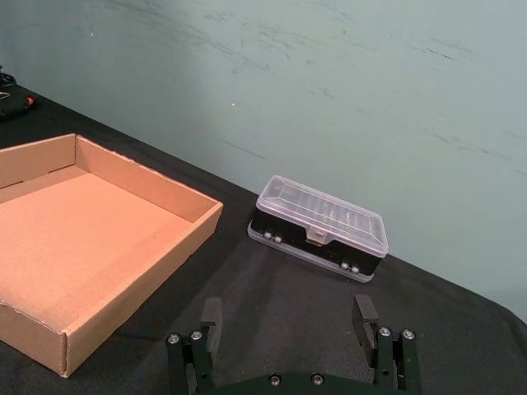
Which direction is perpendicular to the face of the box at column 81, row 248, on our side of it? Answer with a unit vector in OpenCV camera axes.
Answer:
(0.31, -0.84, -0.45)
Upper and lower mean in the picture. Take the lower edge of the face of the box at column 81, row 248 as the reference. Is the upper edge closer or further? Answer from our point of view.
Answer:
Further
